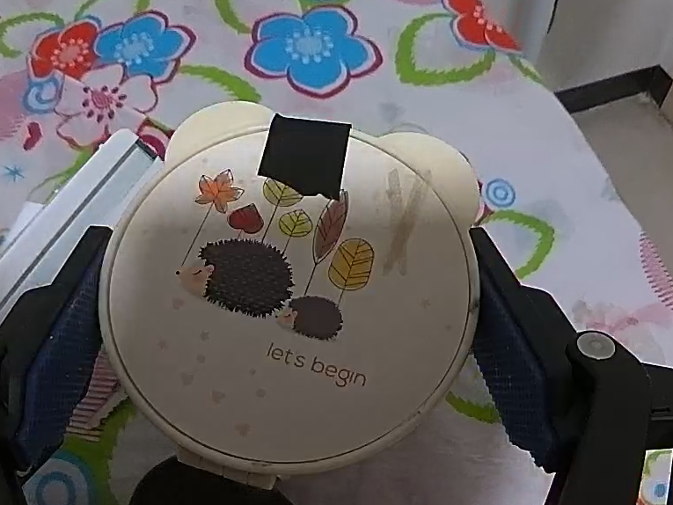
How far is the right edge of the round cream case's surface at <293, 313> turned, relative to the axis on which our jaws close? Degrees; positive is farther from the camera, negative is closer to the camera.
-5
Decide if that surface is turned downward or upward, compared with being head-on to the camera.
Upward
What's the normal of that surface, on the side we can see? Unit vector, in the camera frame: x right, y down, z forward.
(0.00, -0.39, -0.92)
